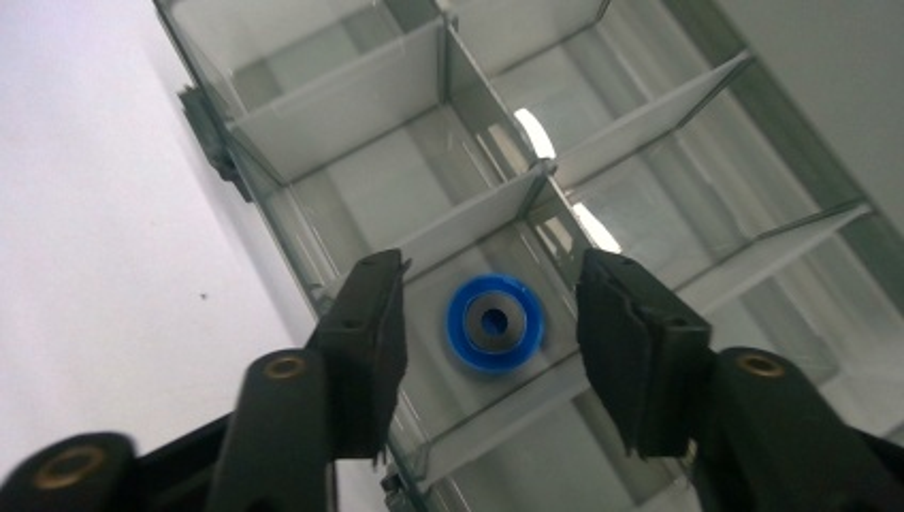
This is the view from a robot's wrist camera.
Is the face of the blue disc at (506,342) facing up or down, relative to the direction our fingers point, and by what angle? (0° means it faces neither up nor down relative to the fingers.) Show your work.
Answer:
Normal (right, down, forward): x=0.04, y=-0.12, z=-0.99
Fingers: x=-0.01, y=-0.31, z=0.95
Result: Up by 25°
